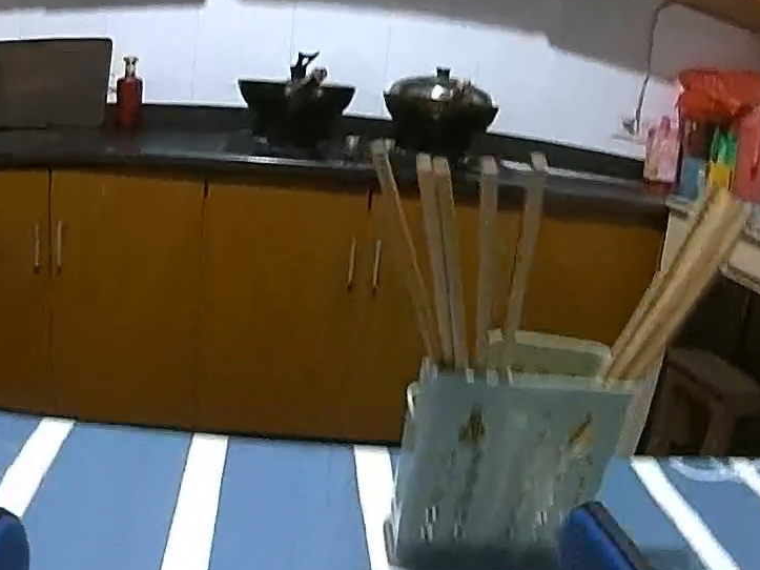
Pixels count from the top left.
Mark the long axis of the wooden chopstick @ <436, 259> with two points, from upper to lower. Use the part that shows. <422, 153> and <447, 365>
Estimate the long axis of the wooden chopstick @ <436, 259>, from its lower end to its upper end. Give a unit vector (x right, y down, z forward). x=-0.14, y=-0.79, z=-0.60
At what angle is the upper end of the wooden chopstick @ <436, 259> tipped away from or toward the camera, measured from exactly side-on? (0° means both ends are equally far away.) 36 degrees toward
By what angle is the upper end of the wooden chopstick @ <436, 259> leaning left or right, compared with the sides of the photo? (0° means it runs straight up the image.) 7 degrees left
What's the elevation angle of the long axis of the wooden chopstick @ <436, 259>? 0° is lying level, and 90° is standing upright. 63 degrees
